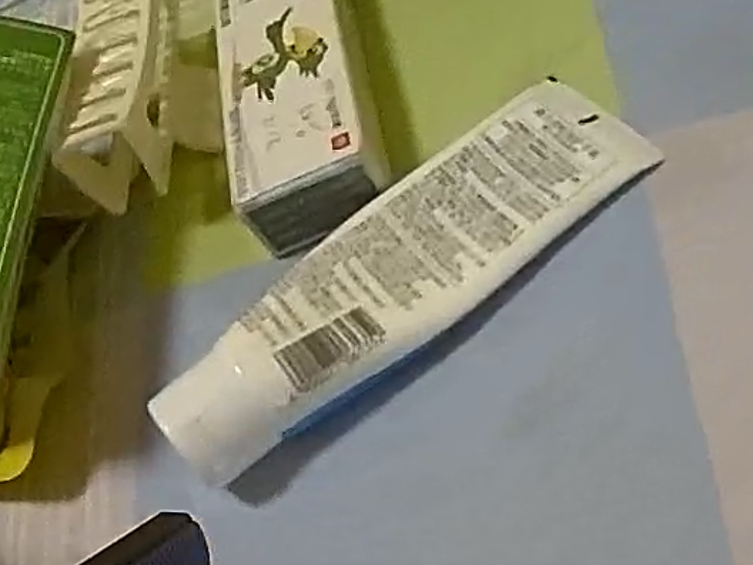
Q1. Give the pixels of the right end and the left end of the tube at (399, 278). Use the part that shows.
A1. (619, 101) and (184, 458)

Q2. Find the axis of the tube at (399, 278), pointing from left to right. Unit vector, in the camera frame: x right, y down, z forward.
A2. (0.76, -0.61, 0.23)

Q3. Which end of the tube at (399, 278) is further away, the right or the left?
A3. The right end.

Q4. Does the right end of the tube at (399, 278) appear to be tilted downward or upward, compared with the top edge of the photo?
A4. Upward.

